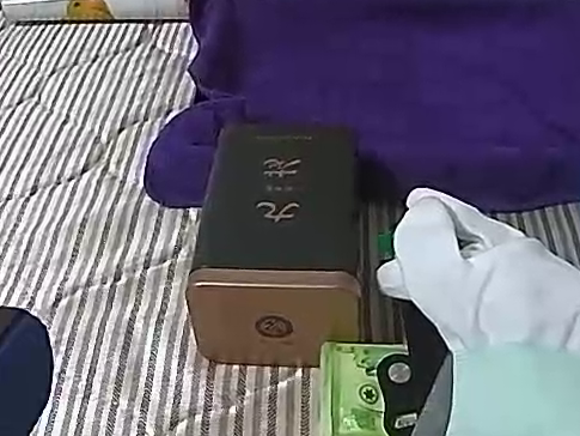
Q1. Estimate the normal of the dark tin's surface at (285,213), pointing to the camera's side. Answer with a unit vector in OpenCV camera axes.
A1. [-0.05, -0.71, -0.70]

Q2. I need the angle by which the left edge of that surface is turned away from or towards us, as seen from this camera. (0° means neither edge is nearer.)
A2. 5 degrees away.

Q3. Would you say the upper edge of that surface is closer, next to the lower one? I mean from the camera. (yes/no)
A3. No.

